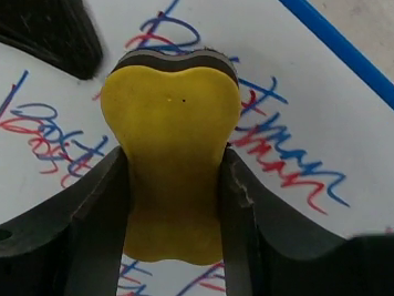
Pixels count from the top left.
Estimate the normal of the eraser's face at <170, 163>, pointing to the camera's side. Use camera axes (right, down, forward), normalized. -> [-0.01, 0.55, -0.84]
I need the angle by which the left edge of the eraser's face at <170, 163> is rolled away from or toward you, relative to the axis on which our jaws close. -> 0 degrees.
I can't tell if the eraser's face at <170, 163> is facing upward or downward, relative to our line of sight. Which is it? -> Down.
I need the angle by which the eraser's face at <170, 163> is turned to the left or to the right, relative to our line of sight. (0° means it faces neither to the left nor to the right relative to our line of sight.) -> Left by 4 degrees.
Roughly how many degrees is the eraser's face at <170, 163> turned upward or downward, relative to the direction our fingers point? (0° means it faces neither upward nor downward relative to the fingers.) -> Up by 22 degrees.
